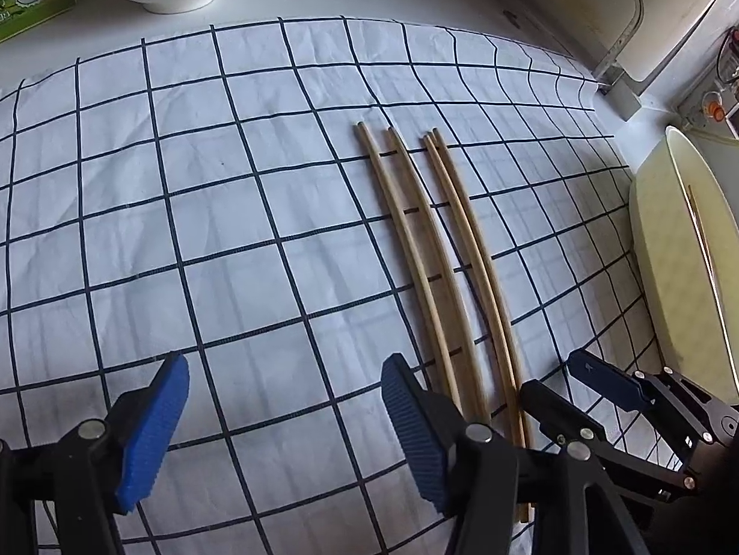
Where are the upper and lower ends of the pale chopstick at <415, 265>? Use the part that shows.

<361, 122> and <455, 412>

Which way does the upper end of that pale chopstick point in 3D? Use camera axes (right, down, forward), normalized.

(-0.27, -0.93, 0.26)

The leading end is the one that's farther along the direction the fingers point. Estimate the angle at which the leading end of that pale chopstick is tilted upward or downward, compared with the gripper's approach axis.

upward by 54°

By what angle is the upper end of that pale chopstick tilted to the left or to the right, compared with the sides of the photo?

to the left by 18°

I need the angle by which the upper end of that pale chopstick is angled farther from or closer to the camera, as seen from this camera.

farther from the camera by 17°

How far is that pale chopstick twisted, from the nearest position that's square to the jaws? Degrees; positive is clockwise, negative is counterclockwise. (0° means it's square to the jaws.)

-14

